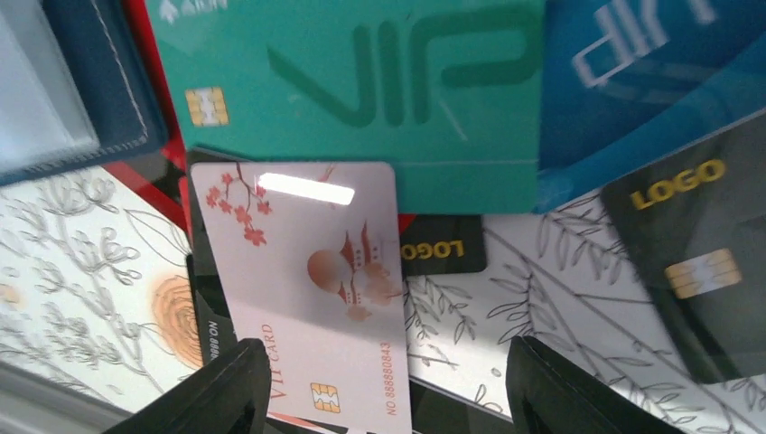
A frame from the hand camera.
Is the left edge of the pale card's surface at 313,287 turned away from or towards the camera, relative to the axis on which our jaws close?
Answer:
away
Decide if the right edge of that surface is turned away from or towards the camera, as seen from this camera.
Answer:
towards
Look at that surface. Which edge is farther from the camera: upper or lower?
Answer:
lower
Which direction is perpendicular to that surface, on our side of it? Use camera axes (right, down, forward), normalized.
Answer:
(-0.27, 0.38, -0.88)
